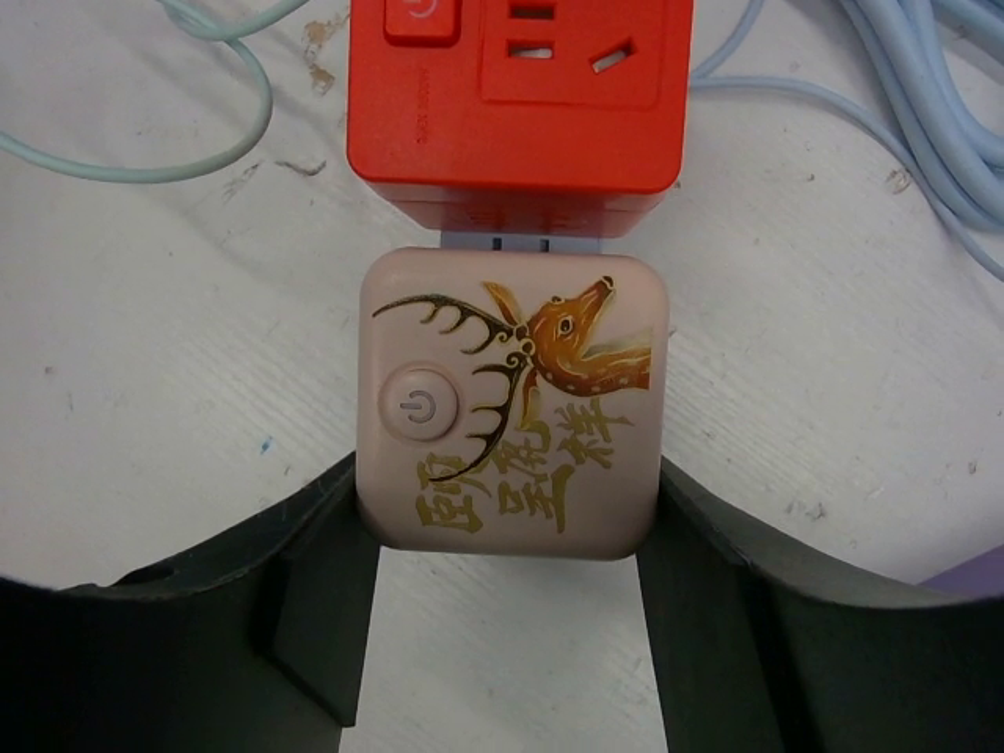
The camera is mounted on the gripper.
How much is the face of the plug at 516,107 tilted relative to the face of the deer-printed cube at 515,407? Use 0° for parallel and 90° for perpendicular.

2 deg

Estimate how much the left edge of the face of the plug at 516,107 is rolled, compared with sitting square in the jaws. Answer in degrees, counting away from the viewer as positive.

3

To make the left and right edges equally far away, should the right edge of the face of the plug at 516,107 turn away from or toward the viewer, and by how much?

turn it 3 deg away from the viewer

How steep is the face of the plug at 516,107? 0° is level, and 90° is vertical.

2 deg

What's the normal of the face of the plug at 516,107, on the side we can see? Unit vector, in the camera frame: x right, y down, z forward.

[-0.08, 0.11, -0.99]

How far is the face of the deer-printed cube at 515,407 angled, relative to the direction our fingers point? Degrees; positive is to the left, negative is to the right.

3

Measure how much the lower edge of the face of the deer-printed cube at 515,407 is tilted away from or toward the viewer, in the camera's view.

7 deg away from the viewer

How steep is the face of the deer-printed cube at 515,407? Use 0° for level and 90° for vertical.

1 deg

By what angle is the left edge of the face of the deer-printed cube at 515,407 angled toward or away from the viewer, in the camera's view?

3 deg away from the viewer

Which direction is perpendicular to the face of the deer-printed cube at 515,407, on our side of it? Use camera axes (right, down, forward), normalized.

[-0.07, 0.08, -0.99]

